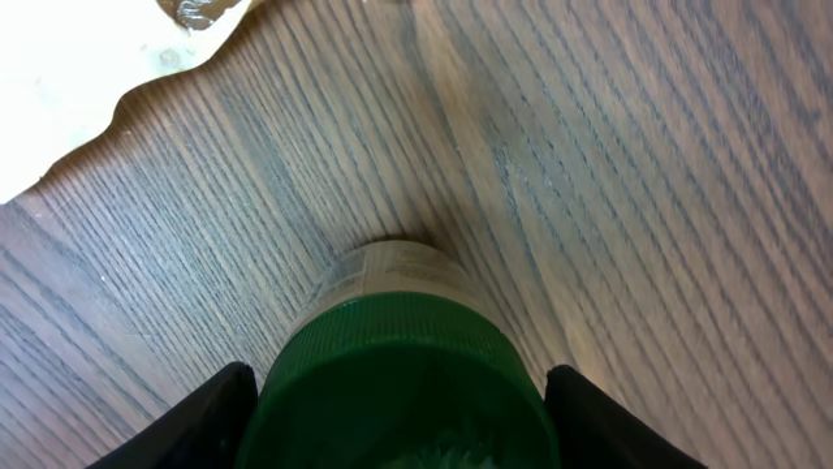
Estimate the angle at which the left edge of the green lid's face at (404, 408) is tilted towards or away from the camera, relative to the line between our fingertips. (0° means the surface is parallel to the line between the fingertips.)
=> towards the camera by 4 deg
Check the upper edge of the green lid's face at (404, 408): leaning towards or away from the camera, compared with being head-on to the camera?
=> towards the camera
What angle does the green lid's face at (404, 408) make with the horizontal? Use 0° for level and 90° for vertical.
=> 9 deg
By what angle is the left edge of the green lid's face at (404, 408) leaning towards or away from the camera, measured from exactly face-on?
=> towards the camera by 3 deg
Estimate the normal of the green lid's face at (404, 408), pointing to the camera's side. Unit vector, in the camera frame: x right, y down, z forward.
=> x=0.07, y=0.13, z=-0.99
